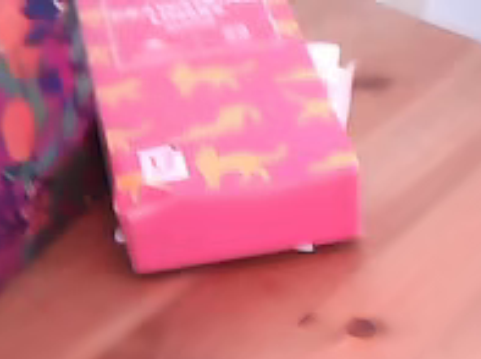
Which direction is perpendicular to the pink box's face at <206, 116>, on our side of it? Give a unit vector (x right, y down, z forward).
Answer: (-0.09, -0.83, -0.55)
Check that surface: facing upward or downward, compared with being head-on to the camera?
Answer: up
